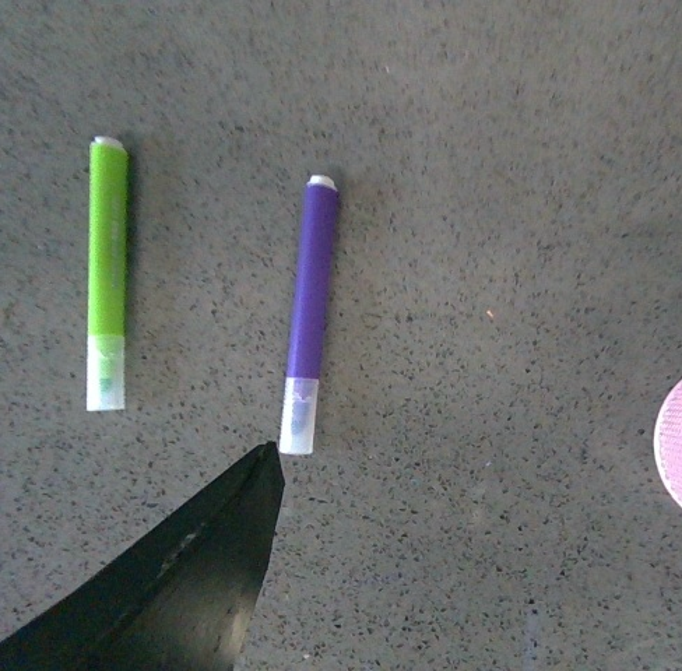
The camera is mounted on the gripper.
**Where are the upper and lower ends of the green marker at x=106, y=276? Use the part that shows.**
x=108, y=137 and x=104, y=410

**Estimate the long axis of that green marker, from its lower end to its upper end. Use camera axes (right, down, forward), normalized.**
(-0.02, -1.00, 0.10)

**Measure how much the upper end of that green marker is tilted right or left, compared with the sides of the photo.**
Right by 1 degree

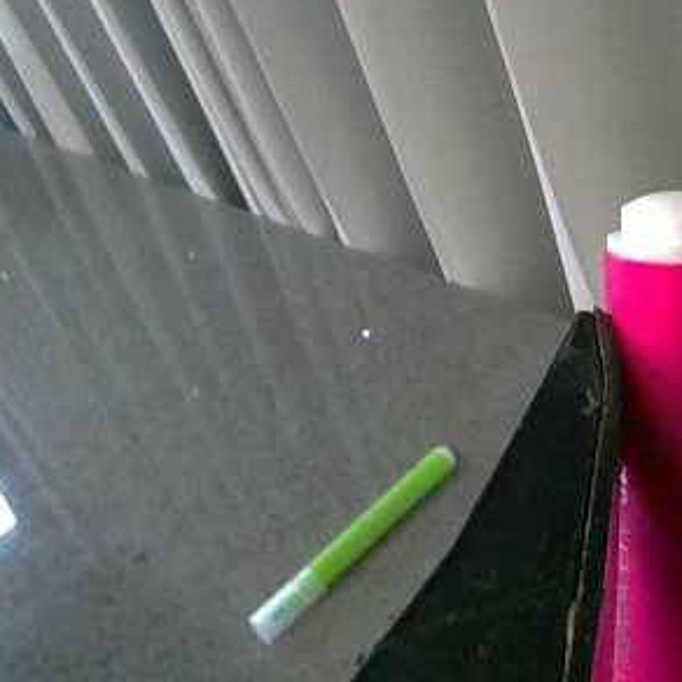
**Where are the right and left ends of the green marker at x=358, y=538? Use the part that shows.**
x=451, y=451 and x=255, y=633

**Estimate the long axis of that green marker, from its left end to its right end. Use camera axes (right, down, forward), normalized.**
(0.76, -0.58, 0.30)

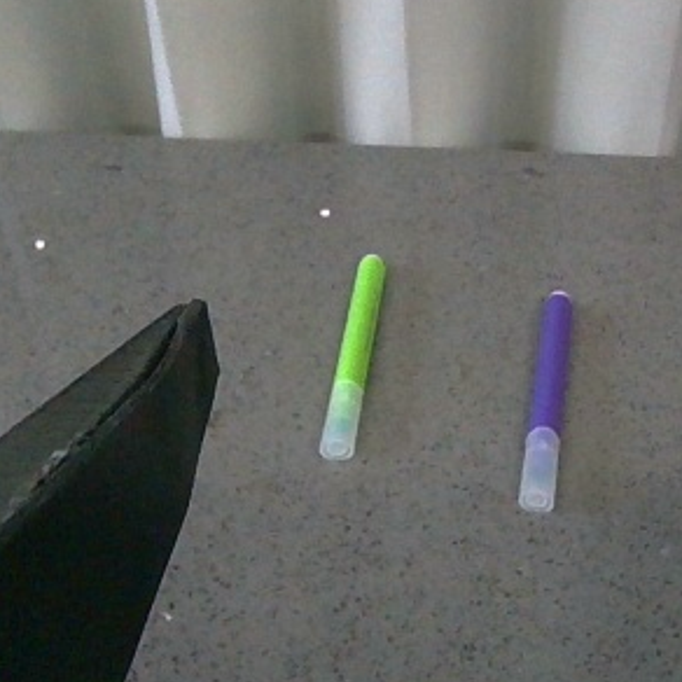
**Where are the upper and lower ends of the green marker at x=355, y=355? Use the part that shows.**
x=374, y=255 and x=334, y=460

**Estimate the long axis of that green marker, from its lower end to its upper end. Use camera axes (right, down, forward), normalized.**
(0.15, -0.73, 0.66)

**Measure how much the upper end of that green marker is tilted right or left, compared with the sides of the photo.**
Right by 11 degrees

